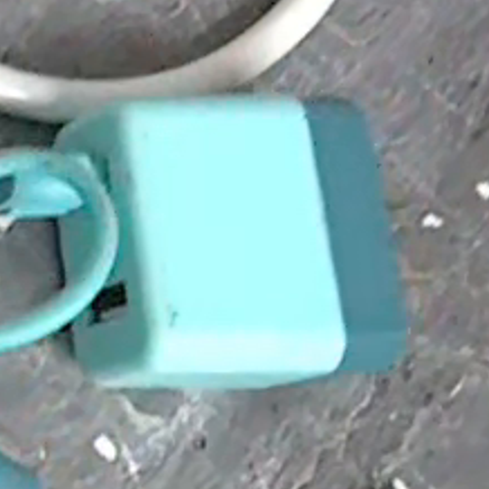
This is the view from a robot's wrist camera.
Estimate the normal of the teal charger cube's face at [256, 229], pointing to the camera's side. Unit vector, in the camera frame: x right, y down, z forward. [0.53, -0.21, -0.82]
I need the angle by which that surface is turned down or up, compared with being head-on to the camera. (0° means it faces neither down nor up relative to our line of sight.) 15° up
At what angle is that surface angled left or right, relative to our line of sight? 34° right
